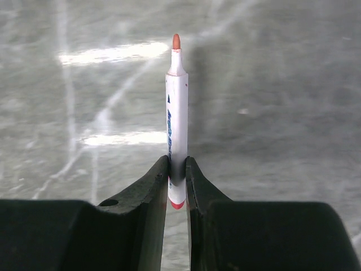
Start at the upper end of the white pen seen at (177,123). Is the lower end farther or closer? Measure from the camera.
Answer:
farther
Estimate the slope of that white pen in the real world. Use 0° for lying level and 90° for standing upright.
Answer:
1 degree
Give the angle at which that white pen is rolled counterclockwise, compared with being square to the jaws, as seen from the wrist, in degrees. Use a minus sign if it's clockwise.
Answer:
-1
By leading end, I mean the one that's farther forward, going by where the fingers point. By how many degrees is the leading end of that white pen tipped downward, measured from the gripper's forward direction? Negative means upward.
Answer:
-61
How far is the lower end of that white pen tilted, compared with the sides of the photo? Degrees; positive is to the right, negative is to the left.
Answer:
0
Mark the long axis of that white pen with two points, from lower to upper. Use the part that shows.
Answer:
(178,209) and (176,34)
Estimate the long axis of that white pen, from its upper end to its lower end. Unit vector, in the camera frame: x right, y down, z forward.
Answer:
[0.00, 0.93, 0.37]
